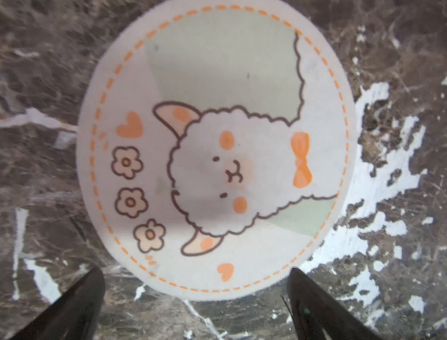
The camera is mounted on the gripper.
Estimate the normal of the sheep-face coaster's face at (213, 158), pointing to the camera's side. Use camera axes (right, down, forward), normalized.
(0.32, 0.21, -0.93)

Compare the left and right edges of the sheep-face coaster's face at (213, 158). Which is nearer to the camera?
left

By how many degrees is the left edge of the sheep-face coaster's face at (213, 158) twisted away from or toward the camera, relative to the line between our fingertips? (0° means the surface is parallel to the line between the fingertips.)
toward by 11 degrees

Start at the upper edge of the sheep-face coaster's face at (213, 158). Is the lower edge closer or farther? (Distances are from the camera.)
farther

